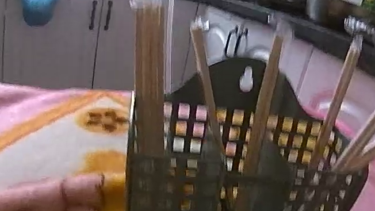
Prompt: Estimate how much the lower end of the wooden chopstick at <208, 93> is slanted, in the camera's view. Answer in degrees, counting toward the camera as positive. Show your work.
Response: Ends: lower <222, 161>; upper <194, 25>
Axis, upper to lower (right, down, forward): [0.22, 0.97, 0.06]
Result: -2

